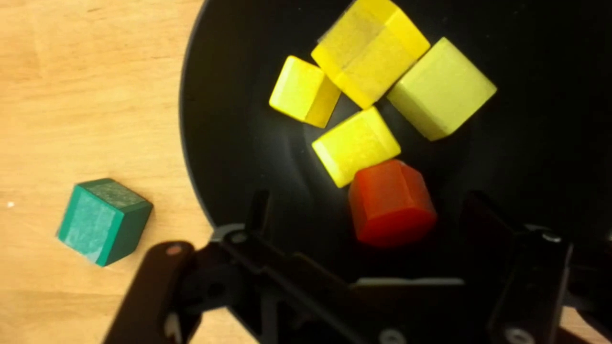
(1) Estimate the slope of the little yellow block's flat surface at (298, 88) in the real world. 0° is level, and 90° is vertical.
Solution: 8 degrees.
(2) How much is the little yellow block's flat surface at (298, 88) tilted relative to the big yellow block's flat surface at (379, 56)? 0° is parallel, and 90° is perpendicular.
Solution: 10 degrees.
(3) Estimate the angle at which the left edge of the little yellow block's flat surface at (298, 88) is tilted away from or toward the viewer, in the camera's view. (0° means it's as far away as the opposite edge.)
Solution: 8 degrees away from the viewer.
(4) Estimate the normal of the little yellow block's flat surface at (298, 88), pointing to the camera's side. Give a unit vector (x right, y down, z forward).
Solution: x=-0.12, y=0.22, z=-0.97
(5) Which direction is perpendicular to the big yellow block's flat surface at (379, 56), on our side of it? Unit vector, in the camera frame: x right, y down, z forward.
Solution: x=0.03, y=0.31, z=-0.95
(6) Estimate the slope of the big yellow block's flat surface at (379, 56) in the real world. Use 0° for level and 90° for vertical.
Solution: 18 degrees.
